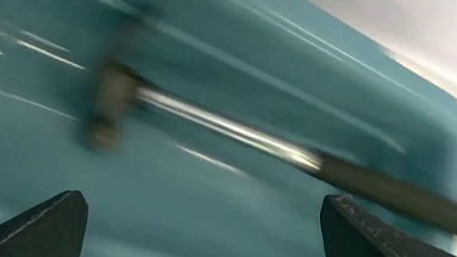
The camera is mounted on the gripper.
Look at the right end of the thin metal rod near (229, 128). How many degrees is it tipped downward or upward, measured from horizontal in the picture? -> Downward by 22 deg.
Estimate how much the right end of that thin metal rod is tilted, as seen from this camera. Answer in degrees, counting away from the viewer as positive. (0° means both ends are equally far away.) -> 3
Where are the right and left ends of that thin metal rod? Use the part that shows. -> (321, 165) and (137, 91)
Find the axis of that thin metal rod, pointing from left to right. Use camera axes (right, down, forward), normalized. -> (0.93, 0.37, 0.05)
